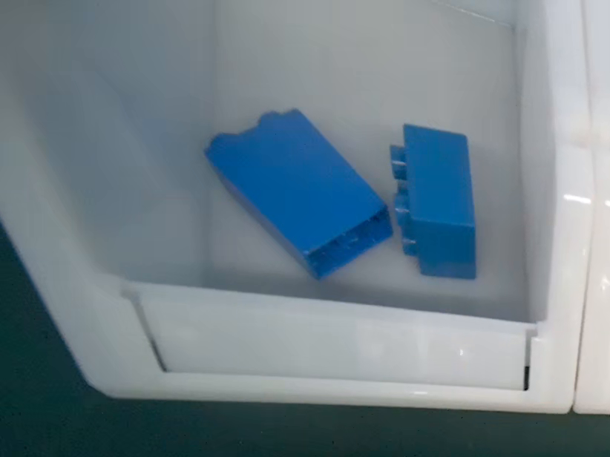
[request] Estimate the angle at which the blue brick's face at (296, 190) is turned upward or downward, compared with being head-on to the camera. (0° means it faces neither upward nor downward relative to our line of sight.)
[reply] 34° up
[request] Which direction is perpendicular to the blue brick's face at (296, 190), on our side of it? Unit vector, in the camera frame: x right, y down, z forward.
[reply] (-0.20, -0.51, -0.83)
